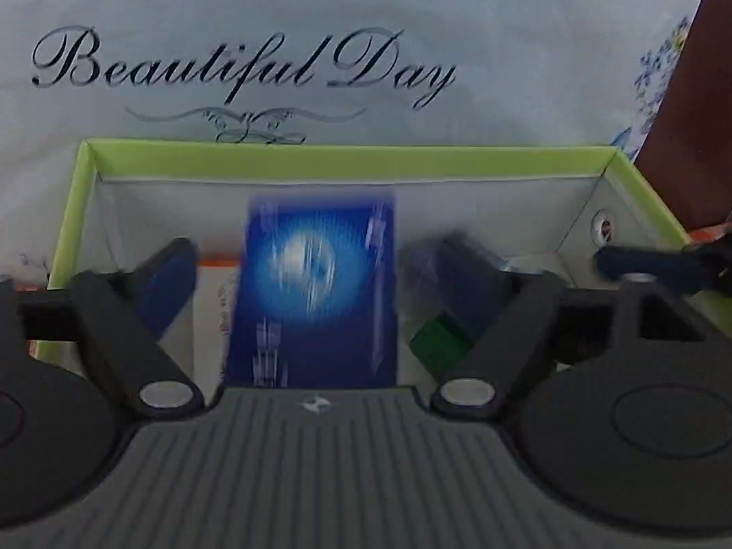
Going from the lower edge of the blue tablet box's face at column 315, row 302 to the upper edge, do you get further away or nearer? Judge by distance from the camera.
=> Further away
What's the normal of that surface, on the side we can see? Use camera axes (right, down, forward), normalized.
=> (0.10, -0.34, -0.94)
